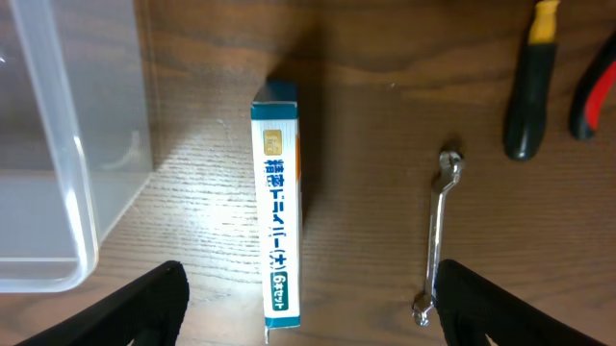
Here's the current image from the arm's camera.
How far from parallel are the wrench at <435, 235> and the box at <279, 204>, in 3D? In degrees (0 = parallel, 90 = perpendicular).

4°

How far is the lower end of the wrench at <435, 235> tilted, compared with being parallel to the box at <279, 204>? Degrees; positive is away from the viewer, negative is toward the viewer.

3

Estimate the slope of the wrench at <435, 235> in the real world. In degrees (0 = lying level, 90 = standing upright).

1°

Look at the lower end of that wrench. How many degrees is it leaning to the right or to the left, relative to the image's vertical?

8° to the left

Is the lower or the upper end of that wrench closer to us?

The upper end

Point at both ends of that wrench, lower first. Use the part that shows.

<422, 326> and <447, 150>

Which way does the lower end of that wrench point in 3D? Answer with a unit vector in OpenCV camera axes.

[0.05, 0.91, 0.40]

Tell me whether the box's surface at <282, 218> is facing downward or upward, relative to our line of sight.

Downward

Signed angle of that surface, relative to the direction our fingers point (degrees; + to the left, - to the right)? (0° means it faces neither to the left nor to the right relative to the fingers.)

-7

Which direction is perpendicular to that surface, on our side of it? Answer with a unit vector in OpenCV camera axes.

[0.12, 0.36, -0.92]

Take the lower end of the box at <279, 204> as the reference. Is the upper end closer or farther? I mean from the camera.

Closer

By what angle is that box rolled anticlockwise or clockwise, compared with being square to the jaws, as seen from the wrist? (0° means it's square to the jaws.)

0°

